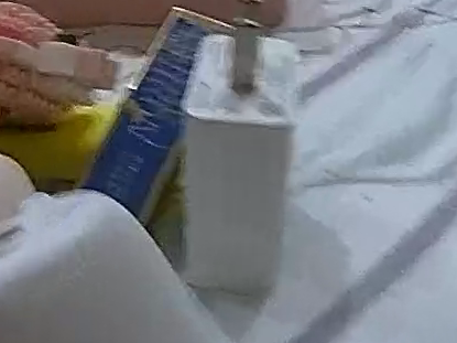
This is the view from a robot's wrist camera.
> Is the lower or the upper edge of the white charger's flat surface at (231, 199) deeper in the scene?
lower
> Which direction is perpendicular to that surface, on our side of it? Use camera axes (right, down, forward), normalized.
[-0.11, 0.54, -0.84]
